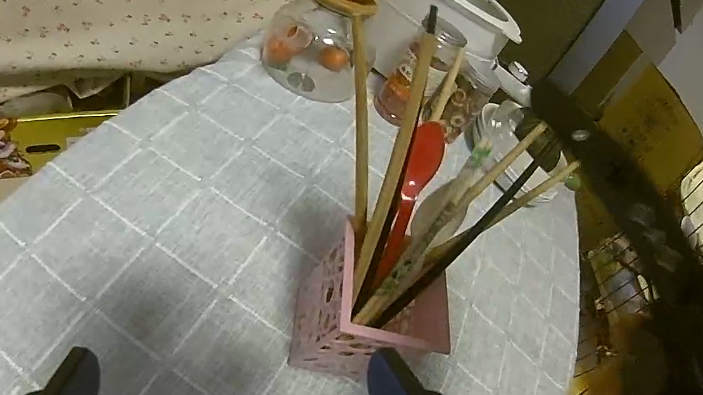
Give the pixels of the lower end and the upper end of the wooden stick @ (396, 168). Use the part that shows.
(351, 303) and (428, 32)
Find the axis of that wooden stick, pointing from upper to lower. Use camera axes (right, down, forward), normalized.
(-0.22, 0.84, 0.49)
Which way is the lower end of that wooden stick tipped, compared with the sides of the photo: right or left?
Left
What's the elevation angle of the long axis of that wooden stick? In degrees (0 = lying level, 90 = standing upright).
66°
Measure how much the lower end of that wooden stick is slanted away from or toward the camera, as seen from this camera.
27° away from the camera
